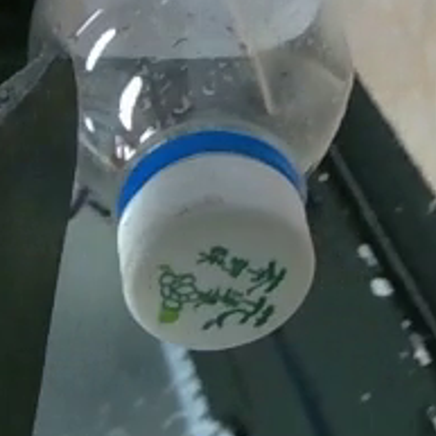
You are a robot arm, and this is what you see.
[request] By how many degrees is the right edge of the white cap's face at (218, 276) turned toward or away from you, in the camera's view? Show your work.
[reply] Normal (right, down, forward): (0.06, 0.59, -0.80)
Result: 5° away
